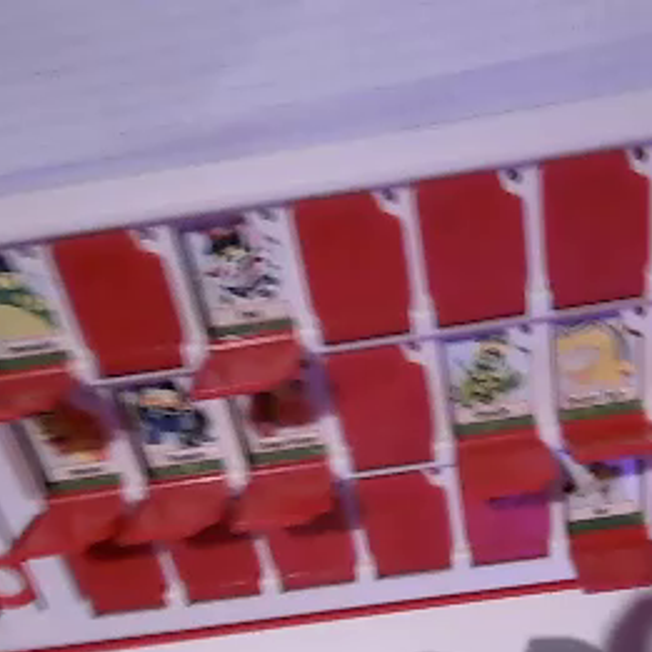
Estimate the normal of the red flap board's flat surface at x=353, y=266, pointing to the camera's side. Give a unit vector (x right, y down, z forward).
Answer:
x=-0.07, y=0.32, z=-0.94
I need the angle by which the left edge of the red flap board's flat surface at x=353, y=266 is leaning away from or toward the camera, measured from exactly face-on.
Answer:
2 degrees away from the camera
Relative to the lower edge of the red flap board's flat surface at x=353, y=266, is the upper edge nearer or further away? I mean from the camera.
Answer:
Nearer
